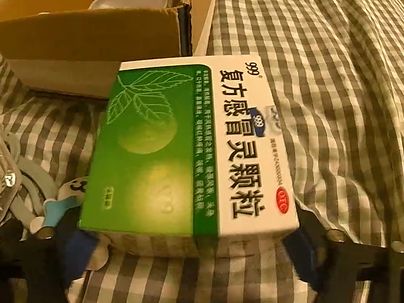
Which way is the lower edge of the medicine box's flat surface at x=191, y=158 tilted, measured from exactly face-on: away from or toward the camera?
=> Toward.
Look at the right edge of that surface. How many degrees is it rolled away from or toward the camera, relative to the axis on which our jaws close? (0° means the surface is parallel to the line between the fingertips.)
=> Toward by 5 degrees.
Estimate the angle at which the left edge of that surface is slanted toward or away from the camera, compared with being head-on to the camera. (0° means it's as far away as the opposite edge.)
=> Away by 6 degrees.
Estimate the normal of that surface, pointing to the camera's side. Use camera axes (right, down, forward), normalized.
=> [-0.05, -0.49, -0.87]
